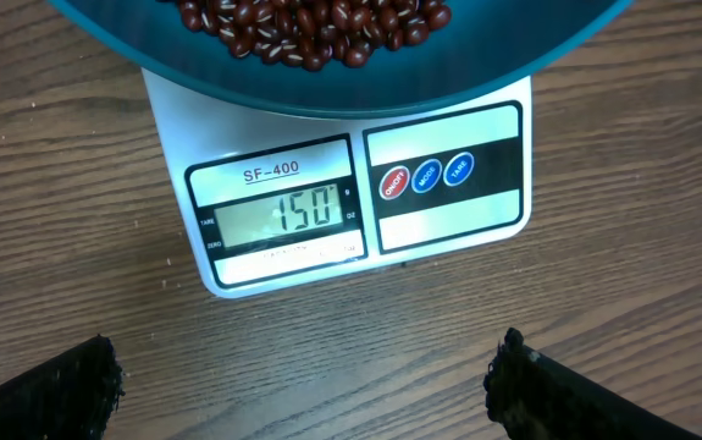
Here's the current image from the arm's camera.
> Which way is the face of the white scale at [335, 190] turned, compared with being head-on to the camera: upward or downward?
down
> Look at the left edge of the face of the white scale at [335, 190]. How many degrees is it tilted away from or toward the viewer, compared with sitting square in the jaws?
6 degrees toward
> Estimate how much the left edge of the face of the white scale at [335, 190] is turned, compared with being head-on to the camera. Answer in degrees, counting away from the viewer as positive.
-9
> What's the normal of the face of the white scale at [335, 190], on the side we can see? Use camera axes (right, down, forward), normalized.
x=0.19, y=0.30, z=-0.94
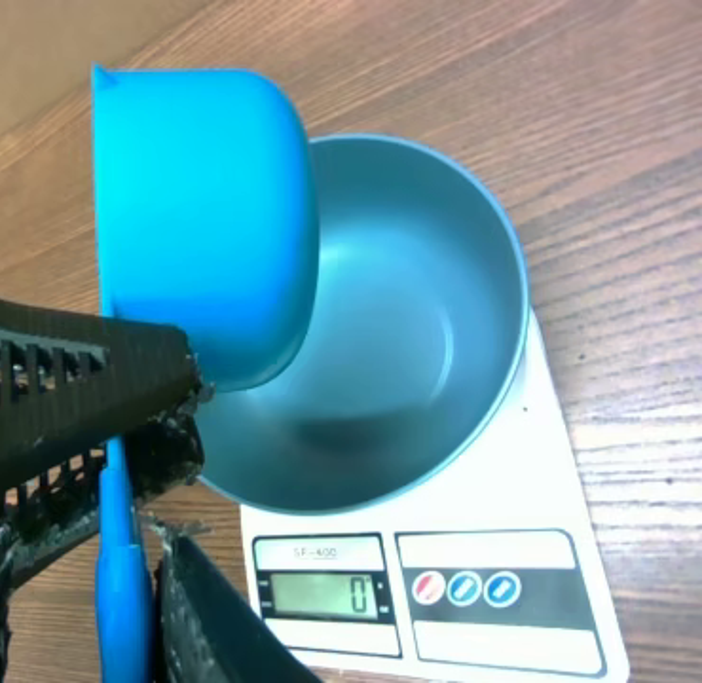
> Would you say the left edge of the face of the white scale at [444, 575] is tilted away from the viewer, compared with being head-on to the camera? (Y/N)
Y
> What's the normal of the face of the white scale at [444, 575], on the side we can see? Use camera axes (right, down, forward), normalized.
x=-0.29, y=-0.18, z=-0.94
